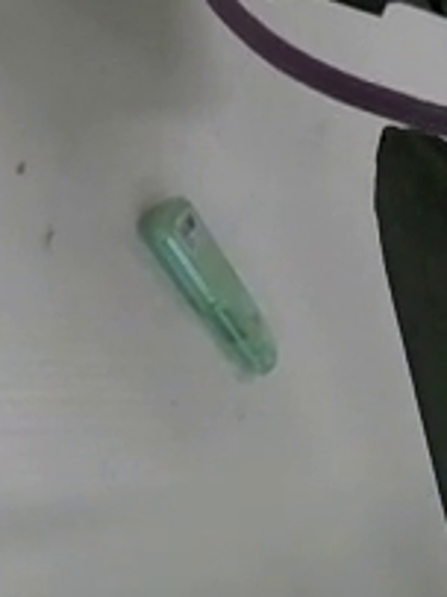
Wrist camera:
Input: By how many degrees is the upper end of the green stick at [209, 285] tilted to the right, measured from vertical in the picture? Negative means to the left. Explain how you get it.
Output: Ends: upper [152, 202]; lower [269, 372]
Result: -35
